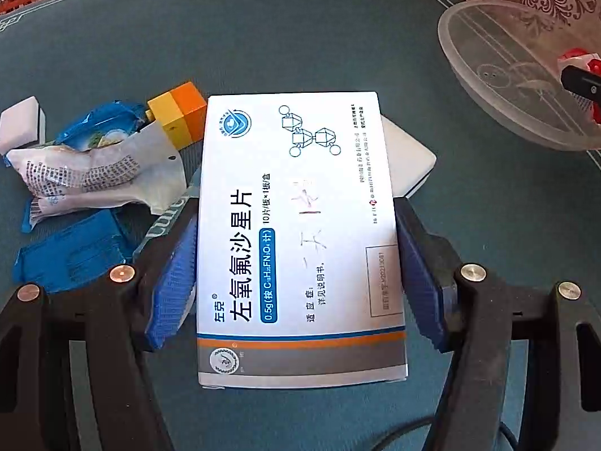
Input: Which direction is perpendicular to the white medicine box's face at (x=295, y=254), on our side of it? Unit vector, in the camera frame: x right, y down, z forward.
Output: (0.01, -0.22, -0.98)
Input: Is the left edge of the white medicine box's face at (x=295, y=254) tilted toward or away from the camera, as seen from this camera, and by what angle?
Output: 0 degrees
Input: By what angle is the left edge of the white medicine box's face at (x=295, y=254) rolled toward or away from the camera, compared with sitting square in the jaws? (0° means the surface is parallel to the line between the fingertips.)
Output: 0 degrees
